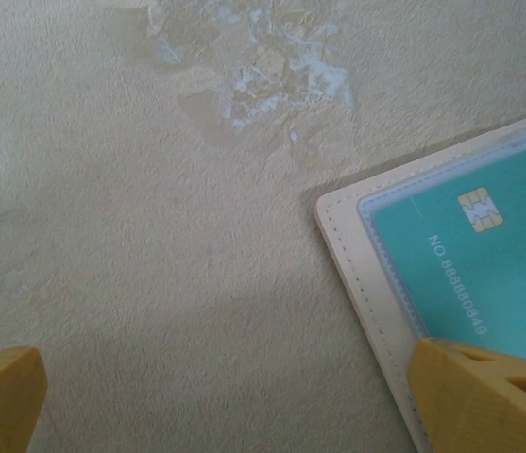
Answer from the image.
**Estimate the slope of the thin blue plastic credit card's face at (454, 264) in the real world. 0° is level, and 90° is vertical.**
4 degrees

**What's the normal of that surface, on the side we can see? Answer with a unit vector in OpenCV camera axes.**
[-0.01, -0.20, -0.98]

